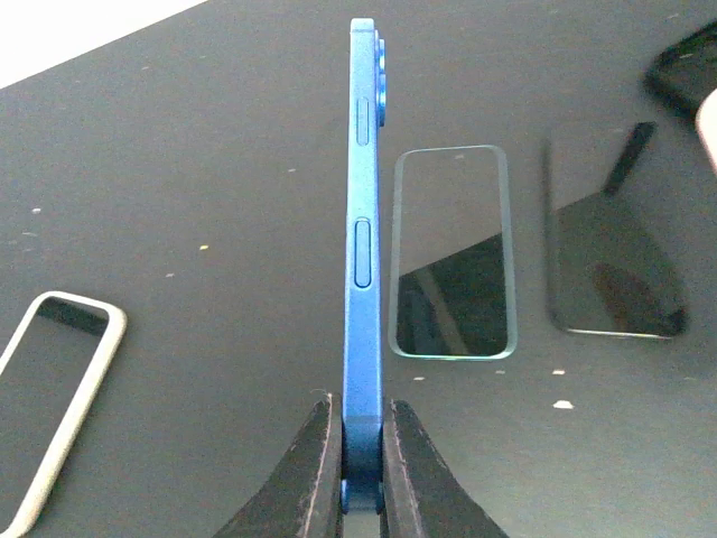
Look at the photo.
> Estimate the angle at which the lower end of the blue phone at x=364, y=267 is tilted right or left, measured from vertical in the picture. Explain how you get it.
Ends: lower x=362, y=511; upper x=365, y=19
Result: 0 degrees
